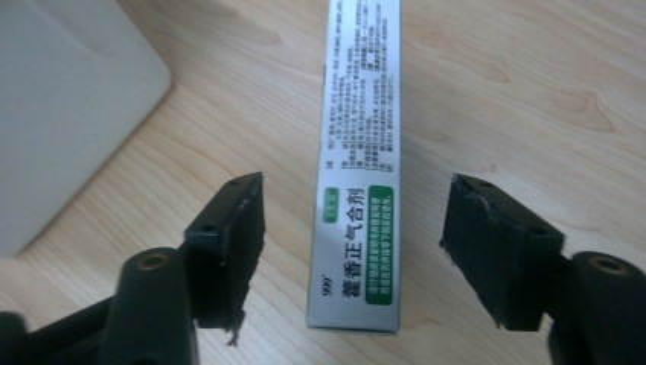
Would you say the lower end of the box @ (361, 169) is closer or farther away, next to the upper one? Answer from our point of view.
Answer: Closer.
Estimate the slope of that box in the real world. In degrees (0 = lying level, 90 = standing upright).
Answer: 1 degree.
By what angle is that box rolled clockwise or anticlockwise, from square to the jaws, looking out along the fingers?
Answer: 5 degrees clockwise.
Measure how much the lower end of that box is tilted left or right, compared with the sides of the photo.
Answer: 3 degrees left.
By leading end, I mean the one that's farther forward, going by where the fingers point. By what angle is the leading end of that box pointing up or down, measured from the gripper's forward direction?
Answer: 57 degrees up.
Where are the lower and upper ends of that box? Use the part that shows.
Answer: (352, 331) and (369, 0)
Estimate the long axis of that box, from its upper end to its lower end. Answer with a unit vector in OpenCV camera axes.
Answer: x=-0.08, y=0.96, z=-0.27
